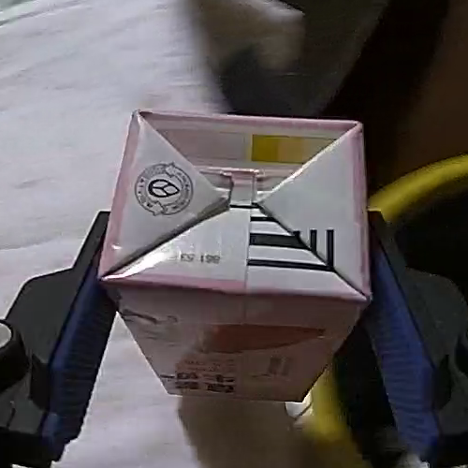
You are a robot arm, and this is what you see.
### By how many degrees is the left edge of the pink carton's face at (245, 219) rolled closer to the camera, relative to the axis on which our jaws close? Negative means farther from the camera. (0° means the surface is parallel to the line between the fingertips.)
0

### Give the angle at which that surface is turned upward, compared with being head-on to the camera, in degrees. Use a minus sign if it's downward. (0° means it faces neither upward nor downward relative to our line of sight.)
27

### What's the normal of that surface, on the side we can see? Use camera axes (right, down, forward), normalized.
[-0.01, -0.44, -0.90]

